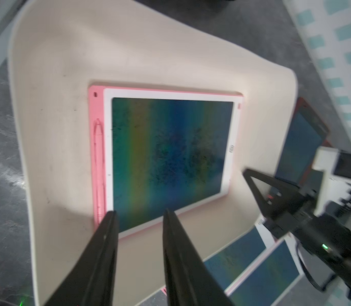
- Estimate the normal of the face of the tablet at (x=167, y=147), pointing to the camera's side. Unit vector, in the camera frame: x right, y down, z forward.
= [0.66, 0.28, -0.70]
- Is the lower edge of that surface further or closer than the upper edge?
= Further.
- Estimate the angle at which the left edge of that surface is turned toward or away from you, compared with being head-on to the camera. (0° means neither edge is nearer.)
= 41 degrees toward me.
